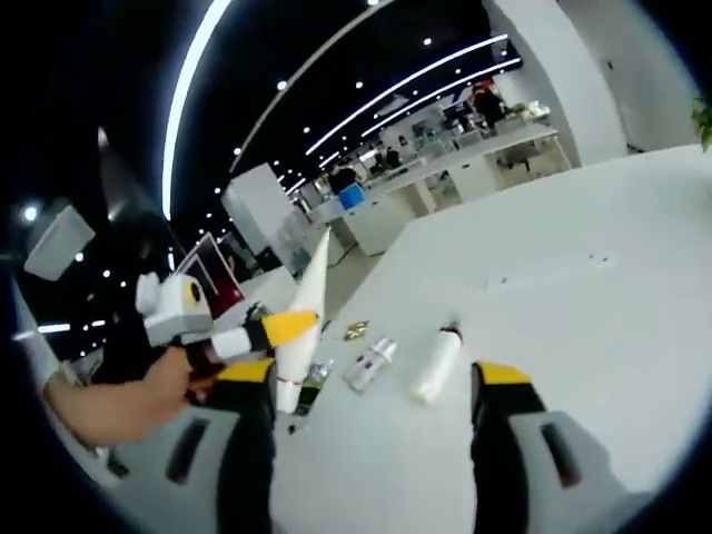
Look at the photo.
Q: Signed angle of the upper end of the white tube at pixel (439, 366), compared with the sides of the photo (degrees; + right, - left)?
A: 23
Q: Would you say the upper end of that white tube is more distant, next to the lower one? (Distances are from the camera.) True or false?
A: true
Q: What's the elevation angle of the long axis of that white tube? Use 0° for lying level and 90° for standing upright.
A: 5 deg
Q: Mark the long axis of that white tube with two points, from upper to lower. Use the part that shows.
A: (454, 328) and (422, 402)
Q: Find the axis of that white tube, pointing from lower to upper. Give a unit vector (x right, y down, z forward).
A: (0.52, -0.67, 0.53)
